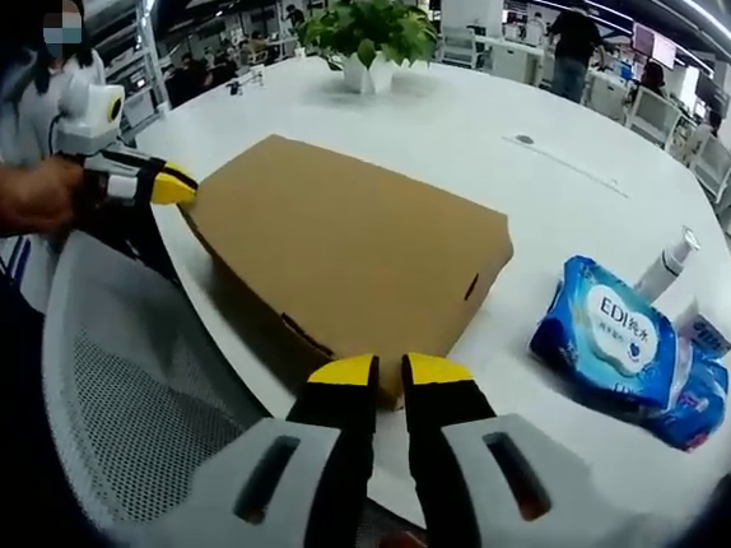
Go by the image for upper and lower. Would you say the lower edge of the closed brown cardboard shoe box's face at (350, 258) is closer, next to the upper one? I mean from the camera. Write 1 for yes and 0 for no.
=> 1
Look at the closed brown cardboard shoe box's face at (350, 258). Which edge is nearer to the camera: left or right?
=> The right edge
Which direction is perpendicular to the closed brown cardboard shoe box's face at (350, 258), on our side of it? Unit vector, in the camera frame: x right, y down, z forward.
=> (-0.11, -0.57, -0.82)
